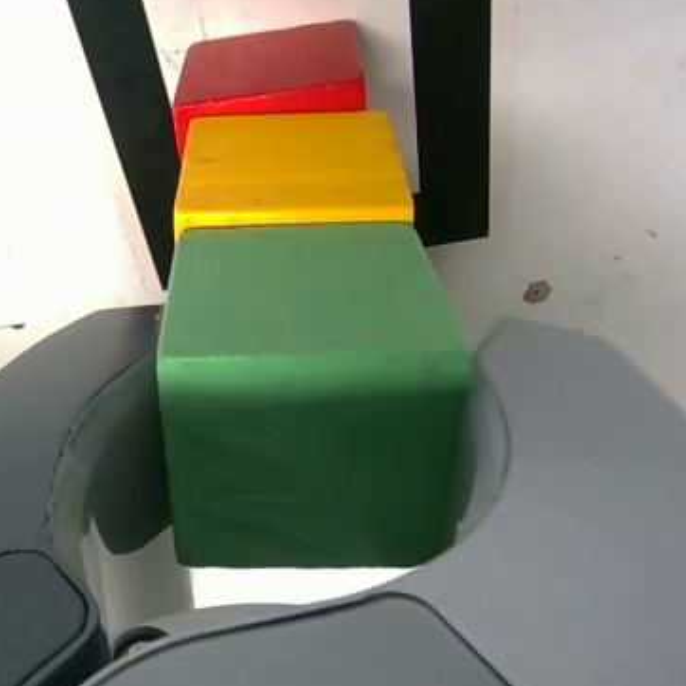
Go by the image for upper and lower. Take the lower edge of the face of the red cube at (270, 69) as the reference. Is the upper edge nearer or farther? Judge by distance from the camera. farther
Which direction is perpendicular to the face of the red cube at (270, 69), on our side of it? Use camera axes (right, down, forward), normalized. (-0.03, -0.76, -0.64)
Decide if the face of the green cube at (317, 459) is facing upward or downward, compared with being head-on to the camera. down
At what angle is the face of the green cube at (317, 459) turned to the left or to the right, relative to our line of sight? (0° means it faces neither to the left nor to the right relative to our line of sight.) 4 degrees right
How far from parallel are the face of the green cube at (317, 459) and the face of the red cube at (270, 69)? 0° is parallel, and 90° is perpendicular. 76 degrees
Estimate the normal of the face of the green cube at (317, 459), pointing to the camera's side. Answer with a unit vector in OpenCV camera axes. (0.10, 0.43, -0.90)
